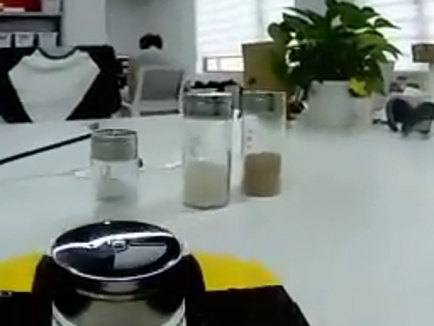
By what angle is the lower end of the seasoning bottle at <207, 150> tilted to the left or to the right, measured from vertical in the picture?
2° to the left.

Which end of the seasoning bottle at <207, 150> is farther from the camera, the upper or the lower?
The lower end.

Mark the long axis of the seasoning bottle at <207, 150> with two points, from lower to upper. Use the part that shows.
<204, 208> and <208, 92>

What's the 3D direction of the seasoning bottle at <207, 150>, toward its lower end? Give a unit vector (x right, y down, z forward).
[-0.03, 0.97, 0.25]

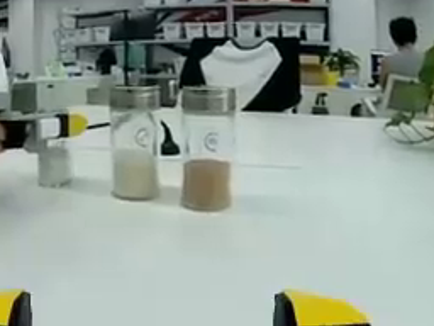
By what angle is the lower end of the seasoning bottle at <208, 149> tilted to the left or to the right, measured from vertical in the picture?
2° to the left.

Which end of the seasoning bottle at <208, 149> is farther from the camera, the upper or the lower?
The lower end.

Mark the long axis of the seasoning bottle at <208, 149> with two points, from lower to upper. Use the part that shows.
<205, 211> and <210, 87>

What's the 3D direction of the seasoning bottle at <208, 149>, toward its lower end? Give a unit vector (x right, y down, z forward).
[-0.04, 0.96, 0.27]

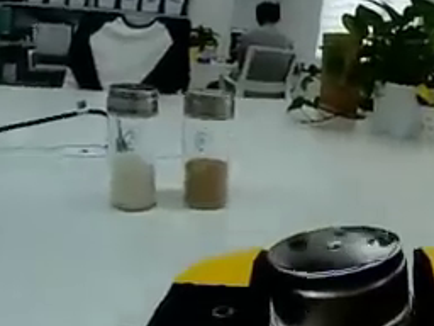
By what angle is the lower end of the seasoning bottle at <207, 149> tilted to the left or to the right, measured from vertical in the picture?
1° to the left.

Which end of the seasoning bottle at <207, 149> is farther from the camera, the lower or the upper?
The lower end.

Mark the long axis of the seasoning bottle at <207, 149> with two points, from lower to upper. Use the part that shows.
<207, 208> and <209, 89>

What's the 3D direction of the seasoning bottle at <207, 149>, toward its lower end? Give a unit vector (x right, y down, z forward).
[-0.02, 0.95, 0.33]

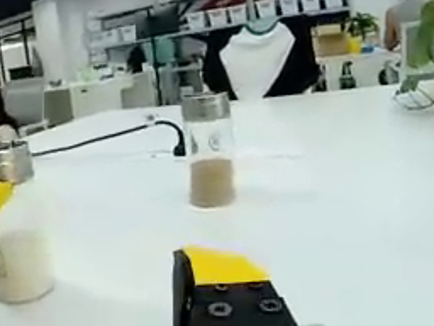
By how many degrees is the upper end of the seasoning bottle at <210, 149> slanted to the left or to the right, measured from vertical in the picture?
6° to the left.

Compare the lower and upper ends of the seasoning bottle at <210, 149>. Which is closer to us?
The upper end.

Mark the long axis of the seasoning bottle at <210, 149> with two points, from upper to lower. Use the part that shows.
<203, 94> and <215, 205>

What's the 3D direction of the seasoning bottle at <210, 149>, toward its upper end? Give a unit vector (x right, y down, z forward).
[-0.10, -0.94, -0.32]

